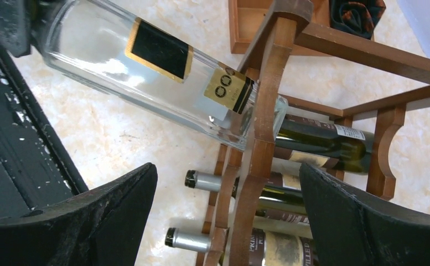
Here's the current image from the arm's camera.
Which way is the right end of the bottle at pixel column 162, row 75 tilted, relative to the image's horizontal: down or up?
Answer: down
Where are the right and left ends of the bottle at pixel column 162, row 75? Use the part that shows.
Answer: column 257, row 121 and column 29, row 10
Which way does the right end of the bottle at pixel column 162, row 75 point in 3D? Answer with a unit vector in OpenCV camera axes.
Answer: [0.89, 0.40, 0.21]
